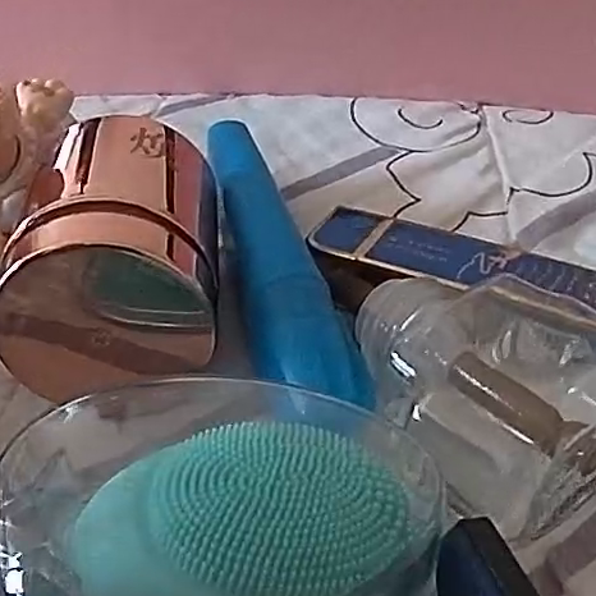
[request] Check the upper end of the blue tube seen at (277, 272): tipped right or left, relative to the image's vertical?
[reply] left
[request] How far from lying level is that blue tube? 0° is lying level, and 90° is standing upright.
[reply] 4°
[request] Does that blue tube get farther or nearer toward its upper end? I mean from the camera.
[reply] farther
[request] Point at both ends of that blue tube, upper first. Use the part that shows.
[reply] (222, 121) and (330, 424)
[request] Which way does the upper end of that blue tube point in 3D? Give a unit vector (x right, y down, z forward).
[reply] (-0.25, -0.68, 0.69)
